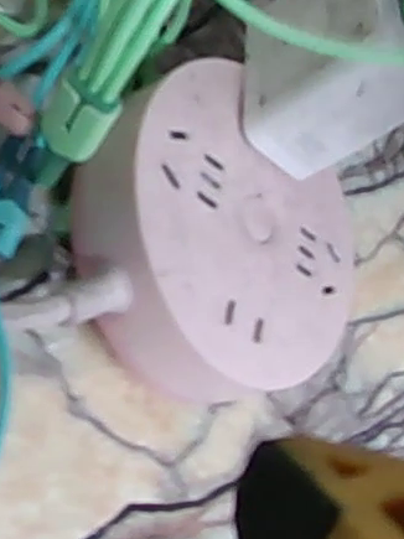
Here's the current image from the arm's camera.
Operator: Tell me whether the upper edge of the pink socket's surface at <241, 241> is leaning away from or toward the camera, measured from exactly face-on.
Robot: away
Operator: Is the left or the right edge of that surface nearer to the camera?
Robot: left
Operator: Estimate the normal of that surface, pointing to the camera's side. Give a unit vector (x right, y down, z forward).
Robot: x=0.72, y=-0.21, z=-0.67
